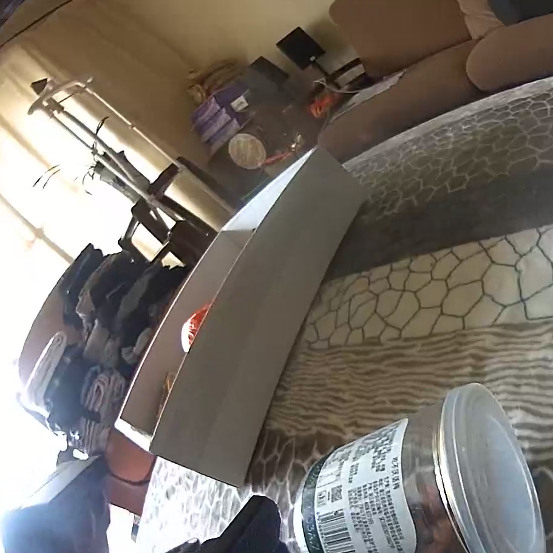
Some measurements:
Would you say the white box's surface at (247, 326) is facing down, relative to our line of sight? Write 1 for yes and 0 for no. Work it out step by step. Normal (right, down, forward): (0.55, -0.21, -0.81)
Result: 0
